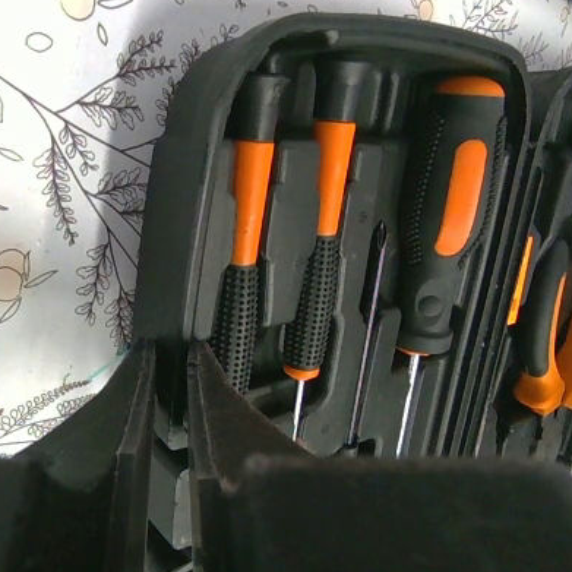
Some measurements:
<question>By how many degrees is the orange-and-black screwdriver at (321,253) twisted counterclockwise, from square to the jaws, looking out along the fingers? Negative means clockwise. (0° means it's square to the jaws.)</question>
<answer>-5</answer>
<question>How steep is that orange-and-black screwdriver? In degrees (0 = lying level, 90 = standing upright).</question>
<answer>1°</answer>
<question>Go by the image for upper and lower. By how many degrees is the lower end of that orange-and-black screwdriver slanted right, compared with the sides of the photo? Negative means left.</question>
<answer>-8</answer>
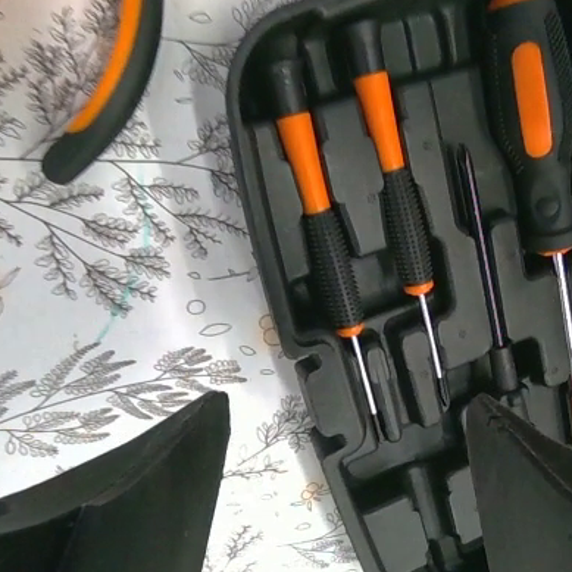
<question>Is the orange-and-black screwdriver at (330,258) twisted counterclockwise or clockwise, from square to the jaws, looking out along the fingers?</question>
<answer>Counterclockwise</answer>
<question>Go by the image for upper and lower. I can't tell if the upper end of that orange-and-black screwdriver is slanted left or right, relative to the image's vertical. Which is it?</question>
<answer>Left</answer>
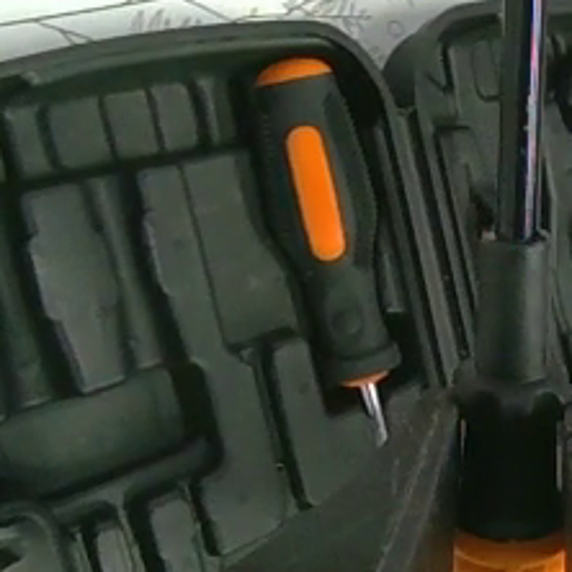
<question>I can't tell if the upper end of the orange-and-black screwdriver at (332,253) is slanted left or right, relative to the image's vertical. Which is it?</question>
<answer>Left</answer>
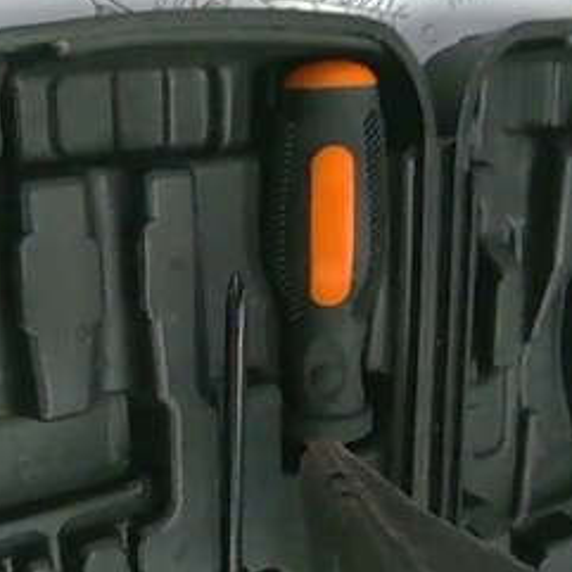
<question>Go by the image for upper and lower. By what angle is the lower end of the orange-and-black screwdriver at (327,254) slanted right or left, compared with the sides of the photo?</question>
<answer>Left by 3°</answer>
